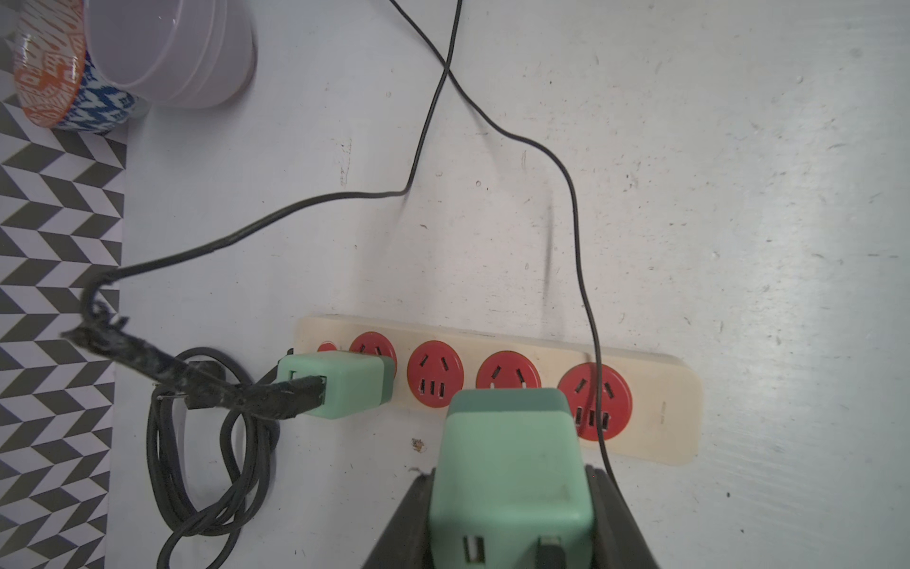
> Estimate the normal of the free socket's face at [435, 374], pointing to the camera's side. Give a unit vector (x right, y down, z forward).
x=-0.38, y=-0.08, z=-0.92
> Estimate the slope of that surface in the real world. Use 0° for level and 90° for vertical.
4 deg.
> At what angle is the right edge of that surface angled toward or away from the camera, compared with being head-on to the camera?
Toward the camera by 26 deg.
